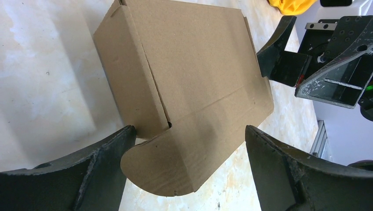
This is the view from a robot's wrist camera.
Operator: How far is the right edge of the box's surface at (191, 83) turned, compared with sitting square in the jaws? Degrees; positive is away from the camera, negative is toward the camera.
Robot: 44
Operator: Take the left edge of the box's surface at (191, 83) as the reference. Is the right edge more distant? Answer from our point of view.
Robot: Yep
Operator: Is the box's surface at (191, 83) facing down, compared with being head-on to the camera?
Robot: Nope
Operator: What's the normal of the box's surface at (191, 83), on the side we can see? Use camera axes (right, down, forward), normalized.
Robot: x=0.69, y=-0.16, z=-0.71
